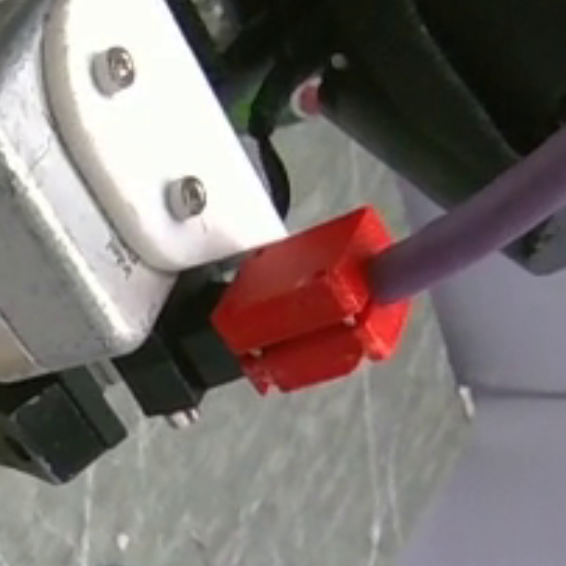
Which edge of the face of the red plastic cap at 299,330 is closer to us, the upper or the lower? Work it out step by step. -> Normal (right, down, forward): [-0.22, 0.51, -0.83]
Result: Upper
